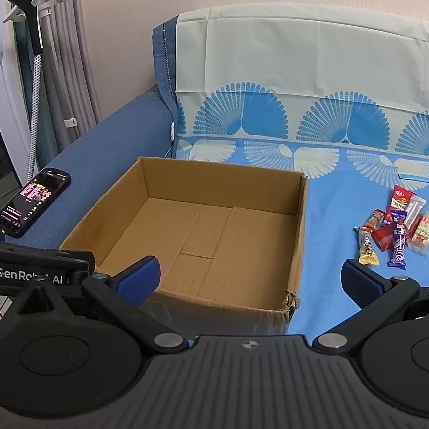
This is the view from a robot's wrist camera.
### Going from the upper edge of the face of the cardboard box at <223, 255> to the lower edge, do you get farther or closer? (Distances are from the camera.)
closer

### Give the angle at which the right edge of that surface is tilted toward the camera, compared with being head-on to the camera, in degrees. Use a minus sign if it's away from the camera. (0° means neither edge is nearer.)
5

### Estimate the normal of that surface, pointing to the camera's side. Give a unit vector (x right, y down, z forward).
x=-0.09, y=-0.74, z=-0.67

